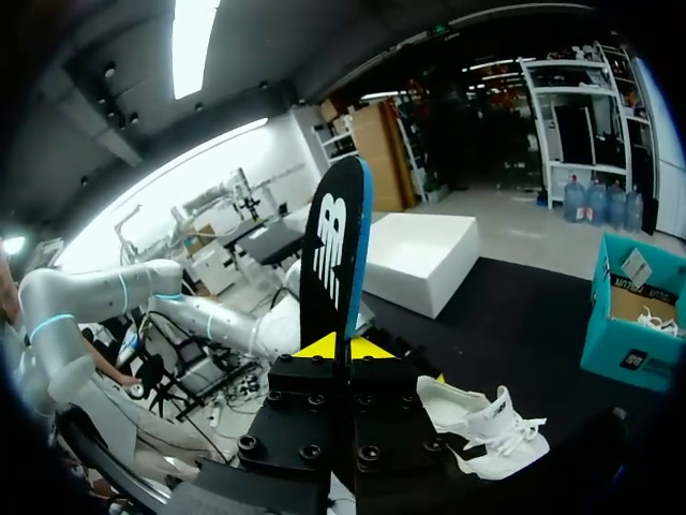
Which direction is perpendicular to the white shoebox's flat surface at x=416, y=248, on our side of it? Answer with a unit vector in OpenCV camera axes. [-0.37, -0.83, -0.42]
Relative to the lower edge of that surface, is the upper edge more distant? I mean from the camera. Yes.
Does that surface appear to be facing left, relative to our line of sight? Yes.
